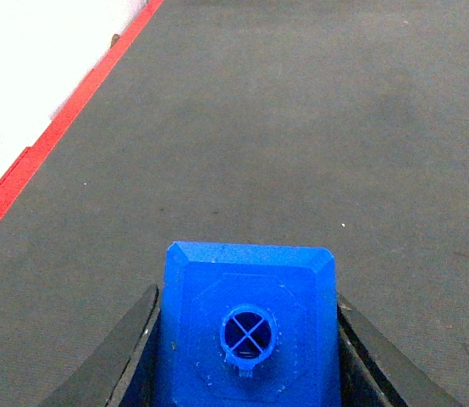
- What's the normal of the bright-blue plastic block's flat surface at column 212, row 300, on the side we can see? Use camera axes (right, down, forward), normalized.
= x=-0.05, y=-0.31, z=-0.95
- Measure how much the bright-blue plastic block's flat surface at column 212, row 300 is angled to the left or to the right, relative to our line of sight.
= 6 deg to the left
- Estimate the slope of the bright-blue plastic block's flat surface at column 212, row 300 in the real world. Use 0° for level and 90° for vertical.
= 25 deg
